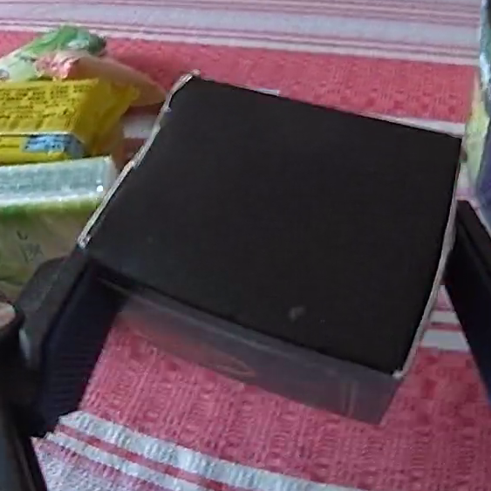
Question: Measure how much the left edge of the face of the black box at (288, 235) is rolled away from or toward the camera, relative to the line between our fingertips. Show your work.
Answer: Normal (right, down, forward): [-0.09, -0.49, -0.87]
Line between the fingertips: [1.00, 0.01, -0.06]
Result: away from the camera by 3 deg

